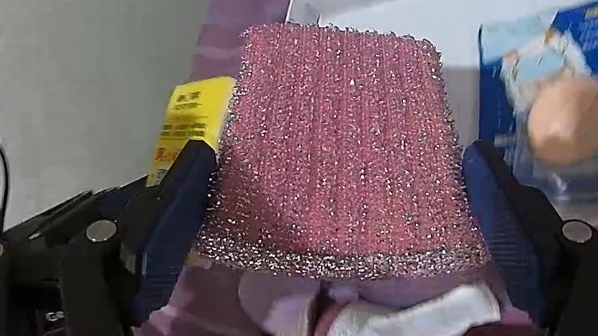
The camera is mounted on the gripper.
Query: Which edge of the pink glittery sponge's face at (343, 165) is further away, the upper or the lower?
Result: Upper
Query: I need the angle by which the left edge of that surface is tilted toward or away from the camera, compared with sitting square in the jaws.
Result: 4 degrees toward
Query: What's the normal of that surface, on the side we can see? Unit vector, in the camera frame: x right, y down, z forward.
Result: (0.01, -0.49, -0.87)
